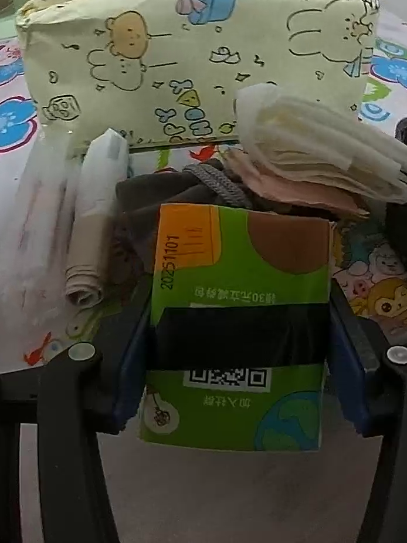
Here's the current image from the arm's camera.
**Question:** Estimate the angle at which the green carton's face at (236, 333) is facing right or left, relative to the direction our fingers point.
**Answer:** 5° right.

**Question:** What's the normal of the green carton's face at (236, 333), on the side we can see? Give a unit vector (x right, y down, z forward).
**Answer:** (-0.01, -0.12, -0.99)

